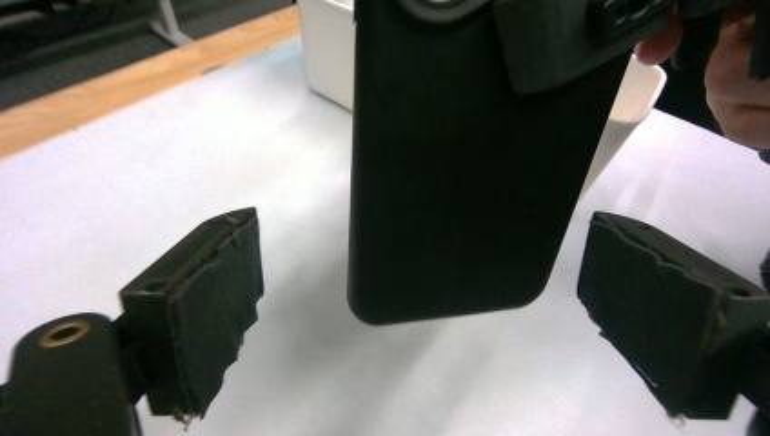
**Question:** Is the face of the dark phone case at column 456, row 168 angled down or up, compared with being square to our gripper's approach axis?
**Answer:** Down

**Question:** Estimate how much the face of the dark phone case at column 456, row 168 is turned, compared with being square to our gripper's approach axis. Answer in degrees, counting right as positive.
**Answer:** 12

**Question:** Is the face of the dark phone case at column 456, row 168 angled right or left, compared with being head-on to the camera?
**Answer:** Right

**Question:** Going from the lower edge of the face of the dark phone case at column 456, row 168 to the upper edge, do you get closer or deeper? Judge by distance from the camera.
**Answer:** Closer

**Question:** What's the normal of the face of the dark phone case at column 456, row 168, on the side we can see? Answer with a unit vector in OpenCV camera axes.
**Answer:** [0.19, 0.51, -0.84]

